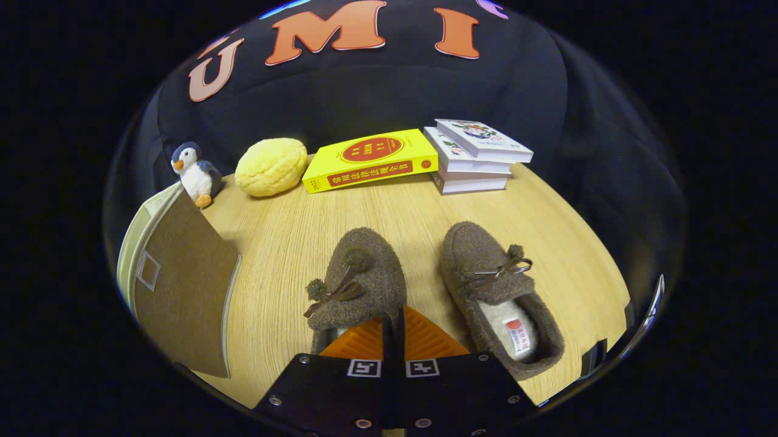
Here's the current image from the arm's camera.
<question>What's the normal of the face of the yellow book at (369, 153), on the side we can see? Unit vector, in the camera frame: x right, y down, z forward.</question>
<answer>x=-0.16, y=-0.66, z=-0.74</answer>
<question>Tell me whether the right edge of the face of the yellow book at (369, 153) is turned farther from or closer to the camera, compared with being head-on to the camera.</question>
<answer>closer</answer>
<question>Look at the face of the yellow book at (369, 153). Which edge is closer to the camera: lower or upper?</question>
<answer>lower</answer>
